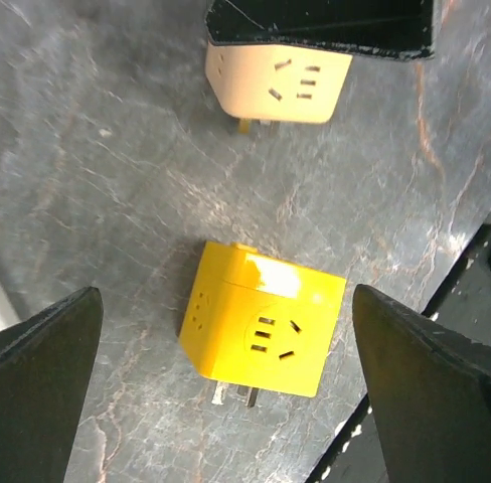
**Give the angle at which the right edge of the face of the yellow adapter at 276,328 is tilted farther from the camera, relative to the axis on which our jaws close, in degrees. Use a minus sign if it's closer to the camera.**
17

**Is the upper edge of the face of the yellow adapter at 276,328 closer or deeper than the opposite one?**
Closer.

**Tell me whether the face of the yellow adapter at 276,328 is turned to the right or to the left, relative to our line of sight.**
Right.

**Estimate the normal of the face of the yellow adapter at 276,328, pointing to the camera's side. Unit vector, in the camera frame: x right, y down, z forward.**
[0.32, 0.08, -0.94]

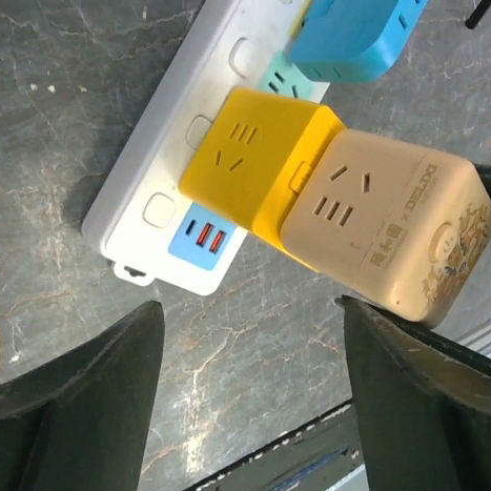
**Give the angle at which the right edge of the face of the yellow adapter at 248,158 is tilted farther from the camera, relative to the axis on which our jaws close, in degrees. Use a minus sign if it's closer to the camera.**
-35

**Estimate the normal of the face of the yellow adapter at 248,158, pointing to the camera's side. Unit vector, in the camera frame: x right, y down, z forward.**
[-0.60, -0.35, -0.72]

